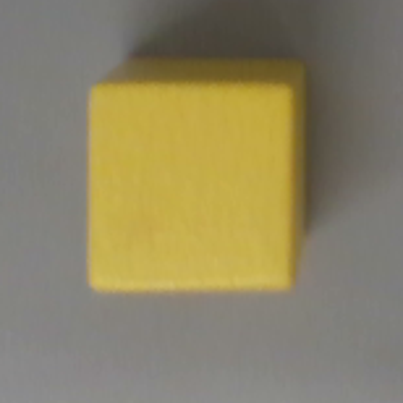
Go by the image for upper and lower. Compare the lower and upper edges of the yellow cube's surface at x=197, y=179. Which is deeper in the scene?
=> lower
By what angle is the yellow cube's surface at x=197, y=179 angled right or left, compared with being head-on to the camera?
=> 6 degrees left
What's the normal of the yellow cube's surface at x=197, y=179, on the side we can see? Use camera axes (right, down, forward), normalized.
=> x=-0.09, y=0.22, z=-0.97
